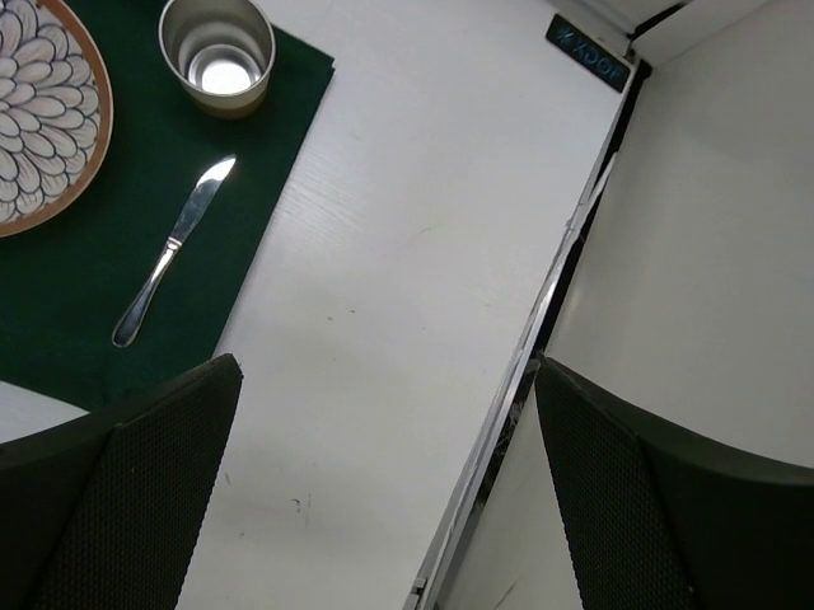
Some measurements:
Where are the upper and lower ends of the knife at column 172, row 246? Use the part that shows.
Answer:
column 227, row 151 and column 116, row 346
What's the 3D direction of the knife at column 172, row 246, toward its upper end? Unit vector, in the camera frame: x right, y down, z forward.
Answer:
x=0.44, y=-0.89, z=0.14
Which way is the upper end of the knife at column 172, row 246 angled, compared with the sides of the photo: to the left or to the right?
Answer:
to the right
